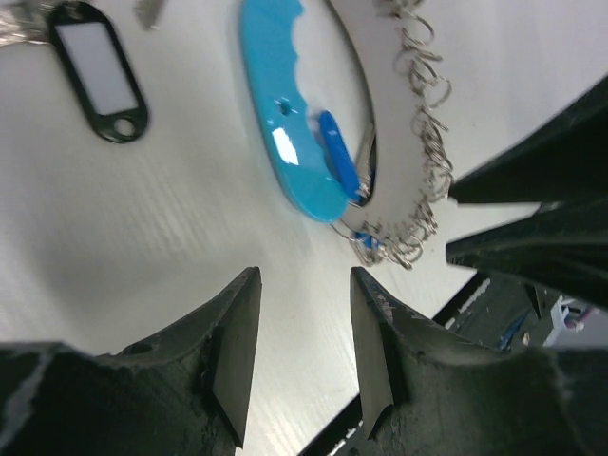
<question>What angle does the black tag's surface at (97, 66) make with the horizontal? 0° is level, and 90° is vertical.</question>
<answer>1 degree</answer>
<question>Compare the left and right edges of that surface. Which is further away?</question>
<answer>Right</answer>
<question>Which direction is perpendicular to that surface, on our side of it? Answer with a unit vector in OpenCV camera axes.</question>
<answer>[0.60, 0.04, -0.80]</answer>
